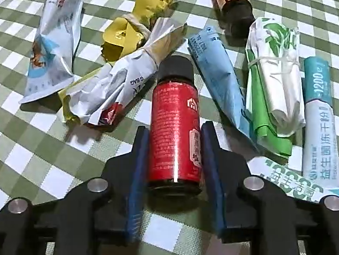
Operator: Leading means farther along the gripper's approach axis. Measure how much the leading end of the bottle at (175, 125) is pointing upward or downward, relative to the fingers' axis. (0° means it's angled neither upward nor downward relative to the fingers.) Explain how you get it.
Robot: Ends: upper (175, 55); lower (175, 195)
Axis, lower to upper (right, down, forward): x=0.02, y=-0.87, z=0.50
Fingers: x=0.02, y=-0.46, z=0.89
Result: upward by 33 degrees
